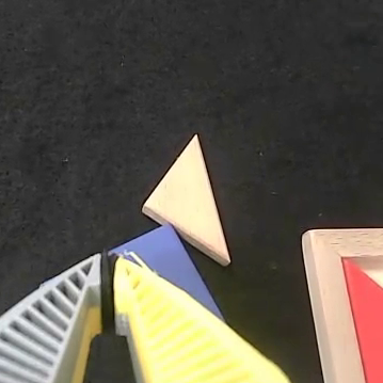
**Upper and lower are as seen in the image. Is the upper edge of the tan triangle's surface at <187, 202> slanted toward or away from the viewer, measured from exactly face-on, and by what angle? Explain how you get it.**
Normal (right, down, forward): (0.19, -0.37, -0.91)
Result: Away by 21 deg.

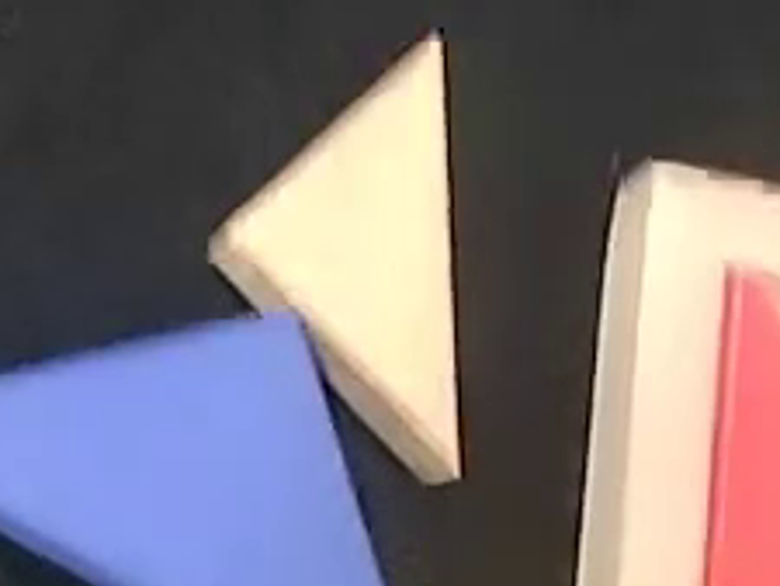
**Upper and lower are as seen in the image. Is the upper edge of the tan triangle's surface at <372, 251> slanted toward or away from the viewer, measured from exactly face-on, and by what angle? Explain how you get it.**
Normal (right, down, forward): (0.40, -0.29, -0.87)
Result: Away by 20 deg.

